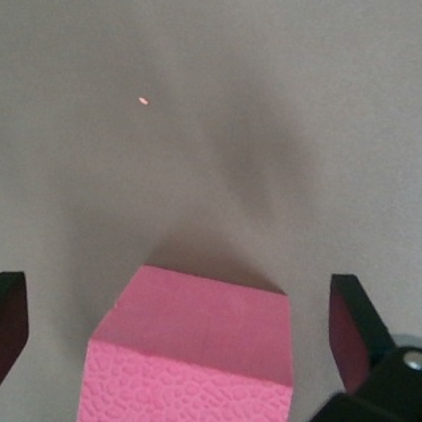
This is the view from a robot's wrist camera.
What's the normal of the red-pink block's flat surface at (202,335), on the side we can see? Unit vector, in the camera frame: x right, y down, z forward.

x=0.19, y=-0.94, z=-0.28

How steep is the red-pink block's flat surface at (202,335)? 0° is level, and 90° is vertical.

90°

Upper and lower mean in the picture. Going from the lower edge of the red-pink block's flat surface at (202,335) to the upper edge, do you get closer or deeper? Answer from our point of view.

deeper

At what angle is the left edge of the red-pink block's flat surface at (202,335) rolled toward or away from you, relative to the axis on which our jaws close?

toward by 12°

